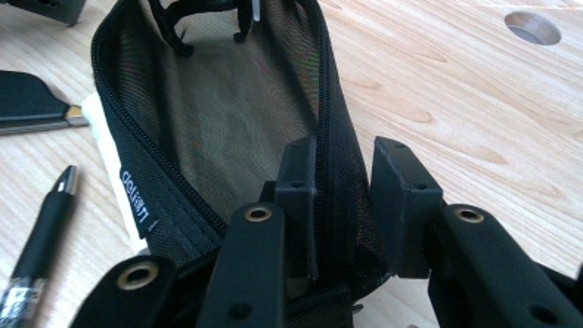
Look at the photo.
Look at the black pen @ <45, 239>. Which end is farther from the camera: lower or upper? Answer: the upper end
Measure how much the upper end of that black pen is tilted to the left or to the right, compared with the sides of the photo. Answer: to the right by 20 deg
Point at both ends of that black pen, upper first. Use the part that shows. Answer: <71, 165> and <13, 326>
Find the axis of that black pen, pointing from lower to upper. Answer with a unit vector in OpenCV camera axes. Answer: x=-0.07, y=-0.86, z=0.51
